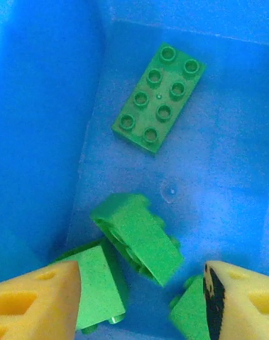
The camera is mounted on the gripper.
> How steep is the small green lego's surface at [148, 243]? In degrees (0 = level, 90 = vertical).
15°.
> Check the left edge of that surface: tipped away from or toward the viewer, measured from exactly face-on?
Toward the viewer.
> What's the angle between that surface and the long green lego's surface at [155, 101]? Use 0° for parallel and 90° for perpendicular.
15°.
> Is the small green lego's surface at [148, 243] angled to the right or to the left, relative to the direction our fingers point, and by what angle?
16° to the right.
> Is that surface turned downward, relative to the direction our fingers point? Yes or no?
No.
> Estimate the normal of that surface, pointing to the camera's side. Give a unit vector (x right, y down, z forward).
x=0.19, y=-0.19, z=-0.96
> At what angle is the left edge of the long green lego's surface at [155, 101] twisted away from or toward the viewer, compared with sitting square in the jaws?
0°.
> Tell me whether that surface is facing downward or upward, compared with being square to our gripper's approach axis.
Upward.
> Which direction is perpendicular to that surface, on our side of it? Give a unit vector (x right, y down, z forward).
x=-0.02, y=-0.07, z=-1.00
